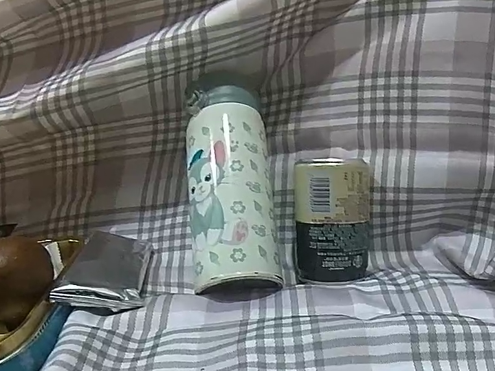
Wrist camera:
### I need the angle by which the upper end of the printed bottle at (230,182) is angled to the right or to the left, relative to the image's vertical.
5 degrees left

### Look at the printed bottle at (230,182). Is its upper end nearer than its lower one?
no

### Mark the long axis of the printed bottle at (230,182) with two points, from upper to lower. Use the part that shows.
(220,71) and (241,294)

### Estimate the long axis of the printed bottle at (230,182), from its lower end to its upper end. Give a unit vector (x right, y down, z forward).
x=-0.10, y=-0.88, z=0.47

